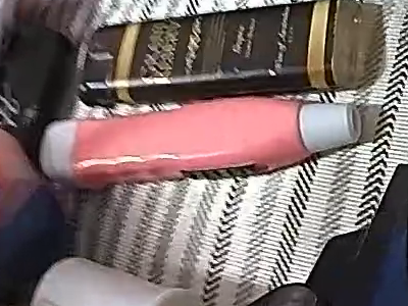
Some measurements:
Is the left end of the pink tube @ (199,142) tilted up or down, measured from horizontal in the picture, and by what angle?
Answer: Down by 7 degrees
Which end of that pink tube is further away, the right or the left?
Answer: Left
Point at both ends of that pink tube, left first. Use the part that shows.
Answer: (40,160) and (361,120)
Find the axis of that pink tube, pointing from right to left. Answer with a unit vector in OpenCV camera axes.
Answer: (-0.86, 0.12, 0.49)
